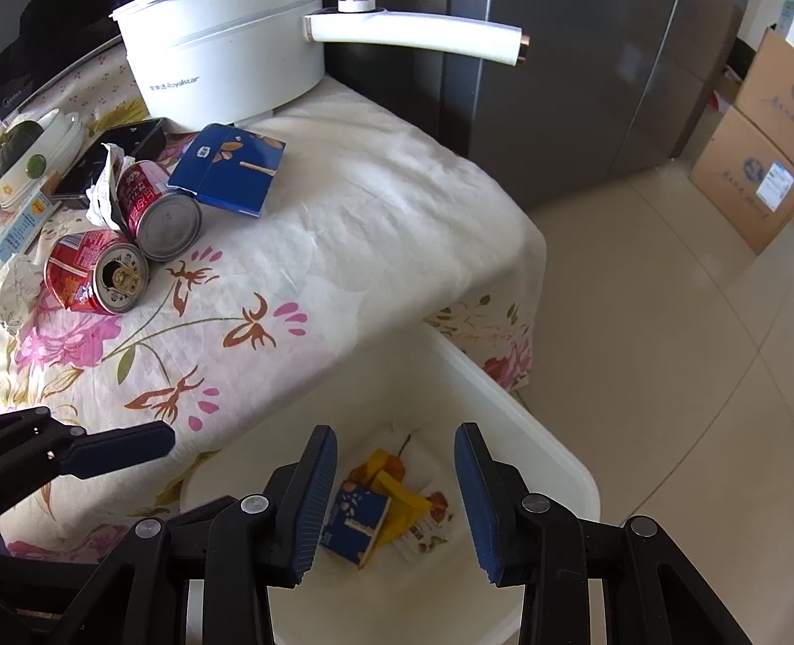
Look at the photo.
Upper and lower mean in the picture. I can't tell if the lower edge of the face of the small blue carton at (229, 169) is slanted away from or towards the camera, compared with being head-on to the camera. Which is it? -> Towards the camera
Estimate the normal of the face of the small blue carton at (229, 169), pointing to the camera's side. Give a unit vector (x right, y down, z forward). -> x=0.51, y=-0.45, z=-0.74
